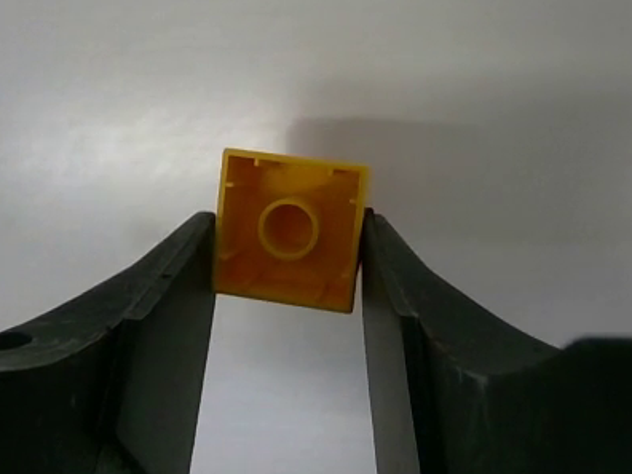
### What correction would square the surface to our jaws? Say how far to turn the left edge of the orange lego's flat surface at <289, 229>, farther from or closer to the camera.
Turn it 4° closer to the camera

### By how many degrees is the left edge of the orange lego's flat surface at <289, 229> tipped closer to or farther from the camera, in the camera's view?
6° farther

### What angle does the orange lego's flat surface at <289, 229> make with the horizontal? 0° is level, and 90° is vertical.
11°

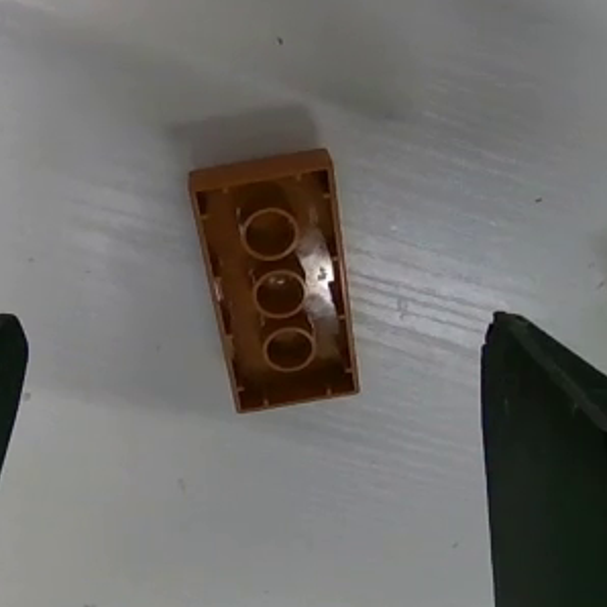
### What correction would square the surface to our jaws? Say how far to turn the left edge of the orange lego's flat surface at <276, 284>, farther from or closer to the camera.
Turn it 7° farther from the camera

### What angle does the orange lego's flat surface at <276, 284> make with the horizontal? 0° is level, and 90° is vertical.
2°

